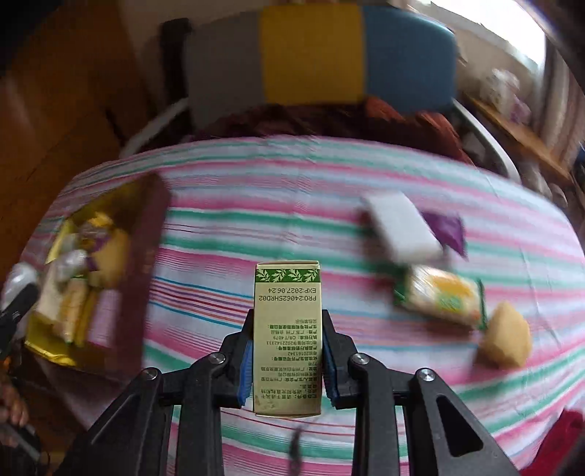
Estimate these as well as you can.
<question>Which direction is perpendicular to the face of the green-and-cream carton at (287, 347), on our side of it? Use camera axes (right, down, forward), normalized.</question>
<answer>(0.01, -0.47, -0.89)</answer>
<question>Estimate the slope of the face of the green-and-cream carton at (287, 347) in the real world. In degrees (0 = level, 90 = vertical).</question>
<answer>10 degrees</answer>
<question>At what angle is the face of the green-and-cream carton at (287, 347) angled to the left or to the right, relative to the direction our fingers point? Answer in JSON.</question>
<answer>{"direction": "left", "degrees": 1}</answer>
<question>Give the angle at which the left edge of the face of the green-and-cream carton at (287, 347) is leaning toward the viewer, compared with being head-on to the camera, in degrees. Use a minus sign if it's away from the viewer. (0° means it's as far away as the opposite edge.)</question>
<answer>-1</answer>
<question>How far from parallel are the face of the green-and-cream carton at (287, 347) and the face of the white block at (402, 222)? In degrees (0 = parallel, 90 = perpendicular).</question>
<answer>18 degrees</answer>
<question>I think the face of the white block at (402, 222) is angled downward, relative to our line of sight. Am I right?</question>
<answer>No</answer>
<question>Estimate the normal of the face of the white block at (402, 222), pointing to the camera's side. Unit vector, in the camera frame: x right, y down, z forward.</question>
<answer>(-0.13, -0.69, -0.71)</answer>
